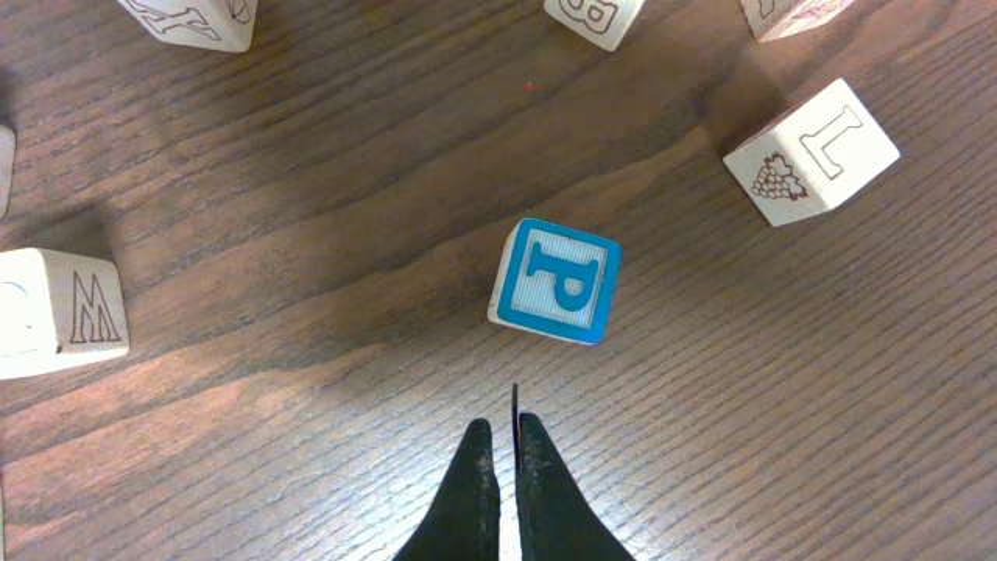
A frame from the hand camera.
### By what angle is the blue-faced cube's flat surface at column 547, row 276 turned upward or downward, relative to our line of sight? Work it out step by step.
Normal (right, down, forward): x=0.08, y=-0.09, z=-0.99
Result: upward by 5 degrees

